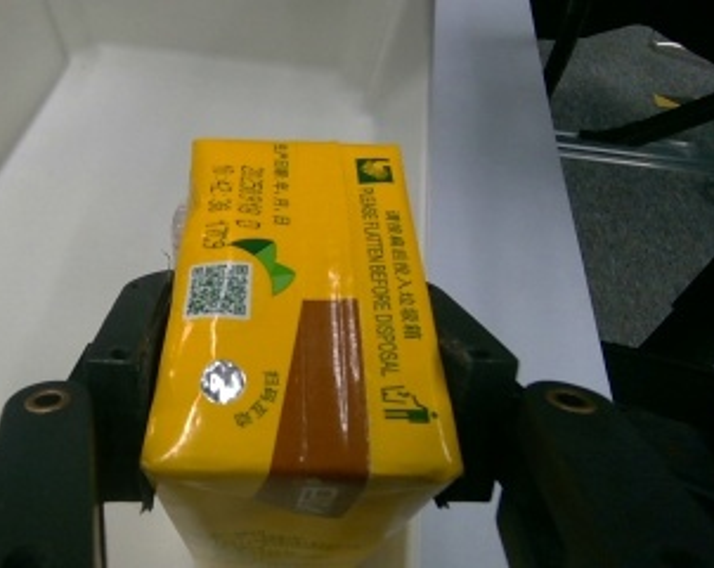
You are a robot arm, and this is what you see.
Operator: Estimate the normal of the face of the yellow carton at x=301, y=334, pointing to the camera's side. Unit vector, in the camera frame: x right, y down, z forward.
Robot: (0.20, -0.54, -0.82)
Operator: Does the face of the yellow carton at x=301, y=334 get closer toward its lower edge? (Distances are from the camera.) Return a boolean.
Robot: true
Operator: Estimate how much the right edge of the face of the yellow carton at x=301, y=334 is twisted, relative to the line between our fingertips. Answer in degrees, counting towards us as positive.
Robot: 1
